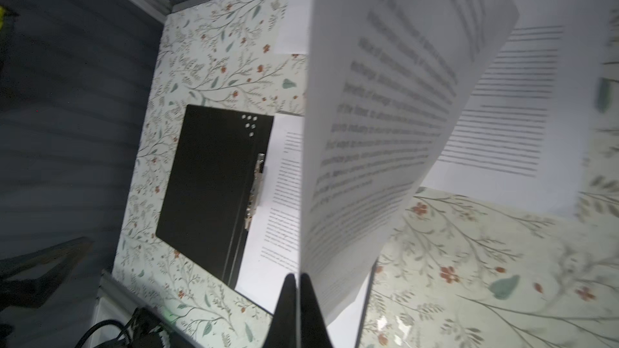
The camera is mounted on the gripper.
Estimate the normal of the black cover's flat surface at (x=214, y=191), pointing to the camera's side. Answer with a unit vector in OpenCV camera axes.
x=-0.41, y=-0.10, z=-0.91
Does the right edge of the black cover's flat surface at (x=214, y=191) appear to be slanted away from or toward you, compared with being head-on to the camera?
Toward
